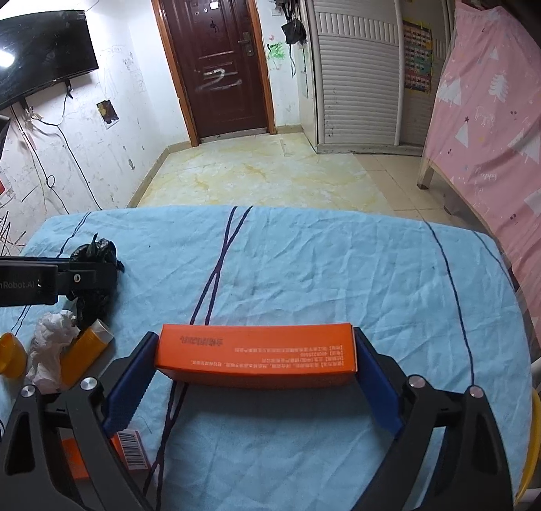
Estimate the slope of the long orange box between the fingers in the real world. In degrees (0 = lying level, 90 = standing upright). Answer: 1°
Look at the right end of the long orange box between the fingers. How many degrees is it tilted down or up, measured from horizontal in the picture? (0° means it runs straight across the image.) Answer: 1° up
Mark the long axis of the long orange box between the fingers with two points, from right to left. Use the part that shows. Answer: (355, 351) and (156, 353)
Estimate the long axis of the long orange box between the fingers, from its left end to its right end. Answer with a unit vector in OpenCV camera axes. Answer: x=1.00, y=-0.07, z=-0.06
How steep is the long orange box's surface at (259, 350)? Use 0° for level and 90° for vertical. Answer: 0°
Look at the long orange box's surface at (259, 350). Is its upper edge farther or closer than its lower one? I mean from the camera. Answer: farther
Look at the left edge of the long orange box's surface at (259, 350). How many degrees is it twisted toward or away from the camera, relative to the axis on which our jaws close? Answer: 9° away
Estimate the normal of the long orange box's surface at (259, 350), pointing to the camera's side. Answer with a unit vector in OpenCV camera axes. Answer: x=-0.09, y=-0.65, z=-0.75
